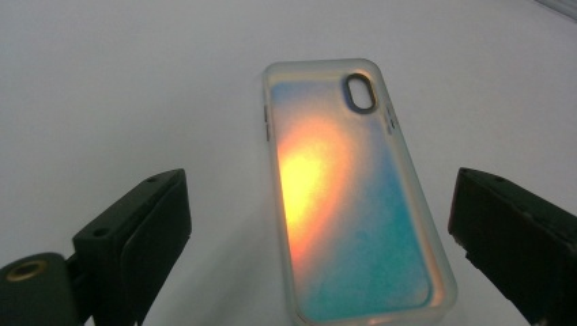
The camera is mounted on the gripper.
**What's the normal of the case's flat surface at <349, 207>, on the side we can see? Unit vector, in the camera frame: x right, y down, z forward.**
x=0.07, y=-0.47, z=-0.88

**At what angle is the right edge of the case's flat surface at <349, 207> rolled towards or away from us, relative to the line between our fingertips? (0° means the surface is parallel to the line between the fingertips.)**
away from us by 4 deg

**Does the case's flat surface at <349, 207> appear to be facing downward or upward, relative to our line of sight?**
upward

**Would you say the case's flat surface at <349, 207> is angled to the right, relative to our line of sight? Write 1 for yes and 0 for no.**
1

